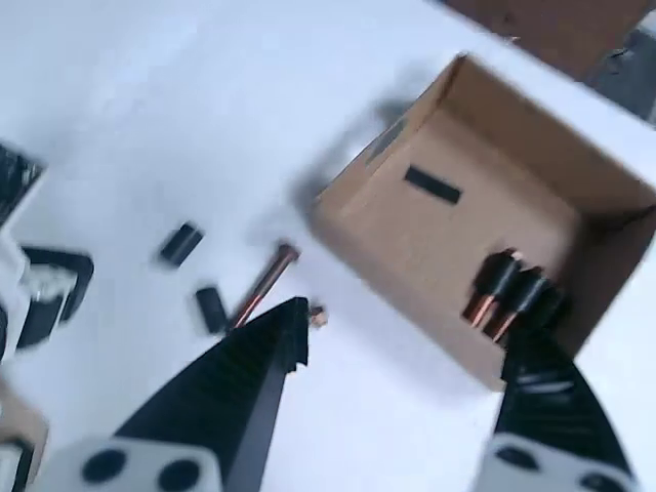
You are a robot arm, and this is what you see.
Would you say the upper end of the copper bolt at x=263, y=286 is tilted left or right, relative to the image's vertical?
right
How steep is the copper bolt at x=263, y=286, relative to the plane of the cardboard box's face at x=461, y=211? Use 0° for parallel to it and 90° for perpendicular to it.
5°
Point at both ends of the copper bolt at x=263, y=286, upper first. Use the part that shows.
x=292, y=246 and x=234, y=327
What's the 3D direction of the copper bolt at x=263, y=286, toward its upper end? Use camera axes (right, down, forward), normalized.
(0.55, -0.80, 0.25)
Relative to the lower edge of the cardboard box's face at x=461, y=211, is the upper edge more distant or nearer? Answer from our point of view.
more distant
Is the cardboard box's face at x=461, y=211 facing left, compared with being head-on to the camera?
no
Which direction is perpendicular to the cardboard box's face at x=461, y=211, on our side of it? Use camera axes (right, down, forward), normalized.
(0.12, -0.33, -0.94)
